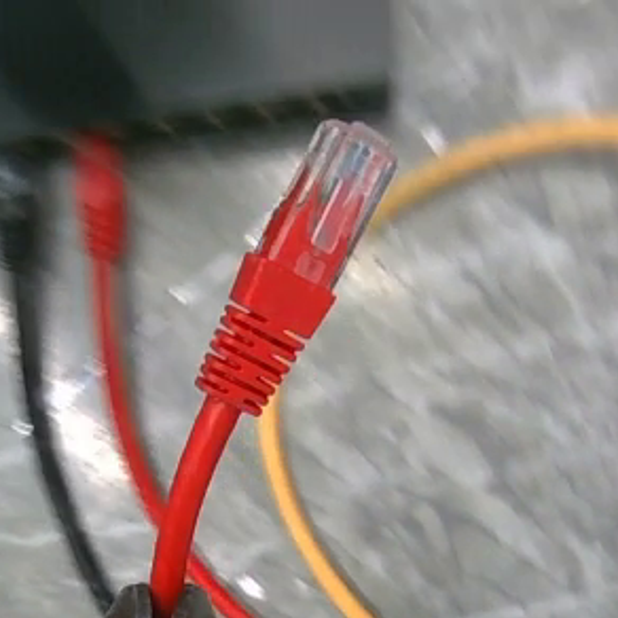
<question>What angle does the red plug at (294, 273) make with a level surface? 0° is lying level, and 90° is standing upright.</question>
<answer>6 degrees.</answer>
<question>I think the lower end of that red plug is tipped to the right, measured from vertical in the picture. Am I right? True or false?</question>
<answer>False.</answer>
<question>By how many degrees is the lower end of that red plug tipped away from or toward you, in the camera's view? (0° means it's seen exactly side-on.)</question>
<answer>2 degrees toward.</answer>
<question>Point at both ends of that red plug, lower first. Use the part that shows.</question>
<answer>(224, 404) and (372, 129)</answer>
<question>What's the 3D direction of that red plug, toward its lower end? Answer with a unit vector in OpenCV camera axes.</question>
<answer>(-0.48, 0.88, 0.00)</answer>
